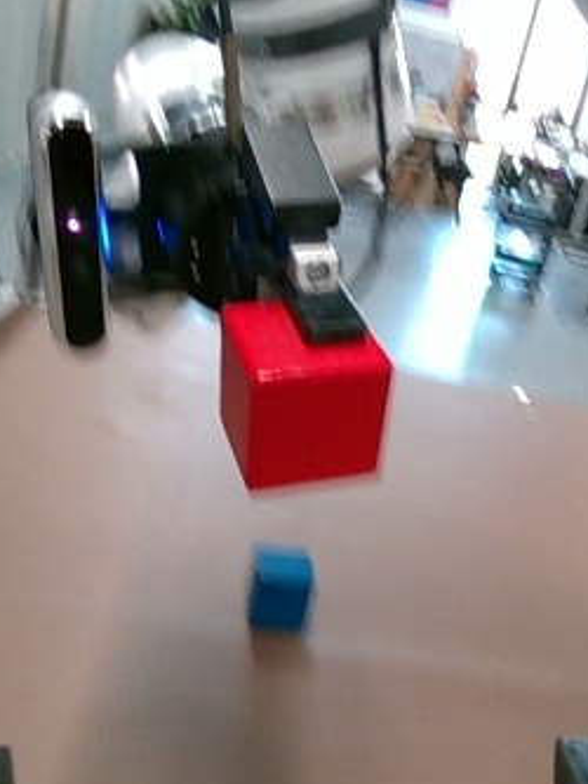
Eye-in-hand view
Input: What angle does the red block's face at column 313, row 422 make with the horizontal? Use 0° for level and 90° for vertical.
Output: 82 deg.
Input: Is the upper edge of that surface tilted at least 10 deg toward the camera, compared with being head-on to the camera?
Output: Yep.
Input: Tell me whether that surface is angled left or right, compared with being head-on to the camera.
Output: Right.
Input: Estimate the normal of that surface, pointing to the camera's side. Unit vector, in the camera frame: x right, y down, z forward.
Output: [0.24, 0.51, -0.82]
